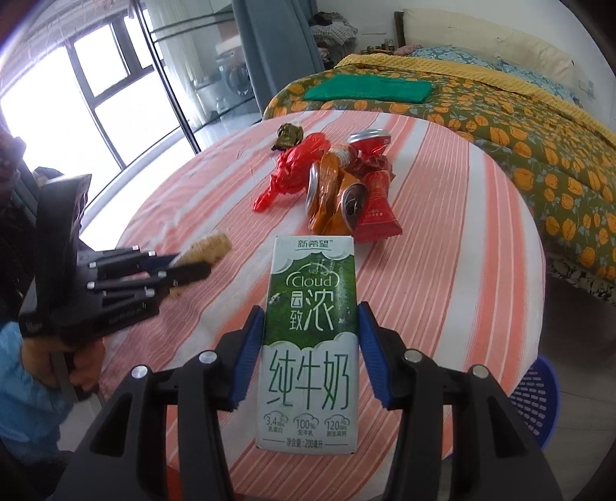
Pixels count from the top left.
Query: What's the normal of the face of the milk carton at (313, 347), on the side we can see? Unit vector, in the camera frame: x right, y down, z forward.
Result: [-0.07, -0.54, -0.84]
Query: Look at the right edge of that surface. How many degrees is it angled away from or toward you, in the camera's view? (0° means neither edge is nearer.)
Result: 3° toward
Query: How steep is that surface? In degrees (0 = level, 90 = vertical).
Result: 10°
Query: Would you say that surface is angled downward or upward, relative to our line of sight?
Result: up
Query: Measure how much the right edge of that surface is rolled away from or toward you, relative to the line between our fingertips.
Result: 4° toward
